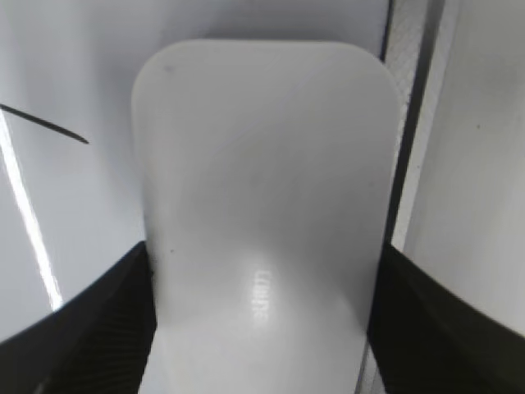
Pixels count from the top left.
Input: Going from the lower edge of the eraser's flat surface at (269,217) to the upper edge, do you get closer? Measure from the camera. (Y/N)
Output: Y
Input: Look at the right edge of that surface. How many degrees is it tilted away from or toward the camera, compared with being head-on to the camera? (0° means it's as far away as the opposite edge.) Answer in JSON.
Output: {"direction": "away", "degrees": 1}
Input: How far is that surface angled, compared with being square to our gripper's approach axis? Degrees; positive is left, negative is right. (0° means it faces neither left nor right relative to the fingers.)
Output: 2
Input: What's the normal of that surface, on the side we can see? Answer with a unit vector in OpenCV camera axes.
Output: (-0.01, 0.36, -0.93)
